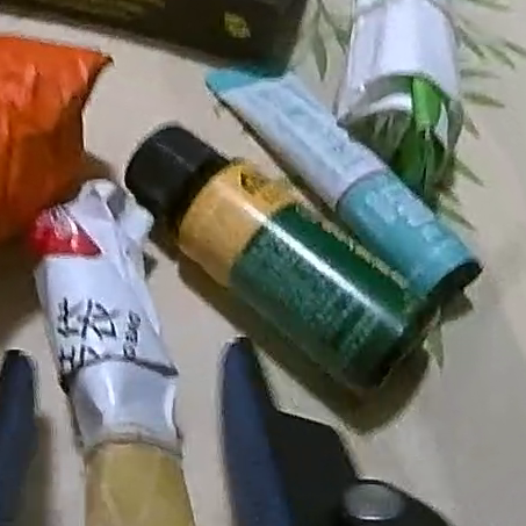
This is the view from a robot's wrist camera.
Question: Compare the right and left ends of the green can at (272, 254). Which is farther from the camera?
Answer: The left end

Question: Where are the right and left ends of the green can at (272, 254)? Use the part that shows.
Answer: (402, 365) and (140, 144)

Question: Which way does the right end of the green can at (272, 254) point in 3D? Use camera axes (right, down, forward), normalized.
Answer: (0.72, 0.61, -0.31)

